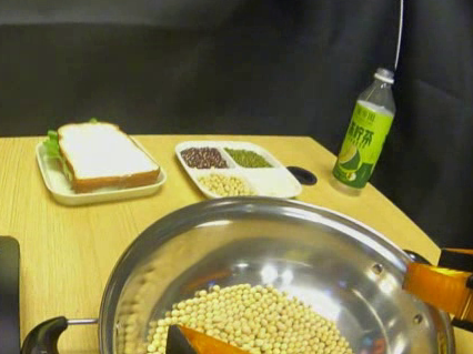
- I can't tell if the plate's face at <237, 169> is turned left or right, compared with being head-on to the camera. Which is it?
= right
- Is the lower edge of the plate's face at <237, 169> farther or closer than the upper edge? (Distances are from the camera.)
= closer
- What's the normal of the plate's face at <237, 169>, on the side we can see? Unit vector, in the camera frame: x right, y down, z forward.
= x=0.21, y=-0.84, z=-0.51
